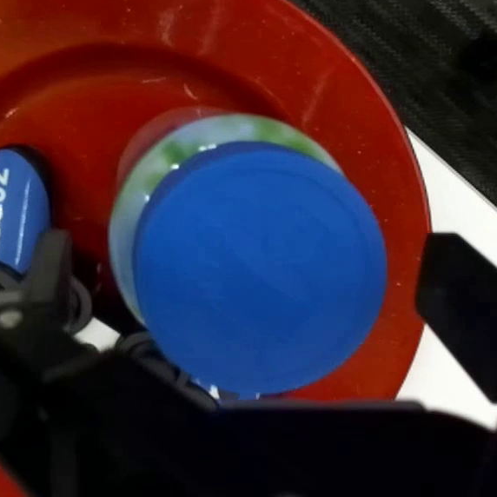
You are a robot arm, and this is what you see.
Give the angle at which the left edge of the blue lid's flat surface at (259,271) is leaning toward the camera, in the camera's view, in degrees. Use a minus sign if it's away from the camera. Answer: 9
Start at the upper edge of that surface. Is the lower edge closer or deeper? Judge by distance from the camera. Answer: deeper
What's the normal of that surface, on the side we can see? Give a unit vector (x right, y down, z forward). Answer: x=0.14, y=0.23, z=-0.96
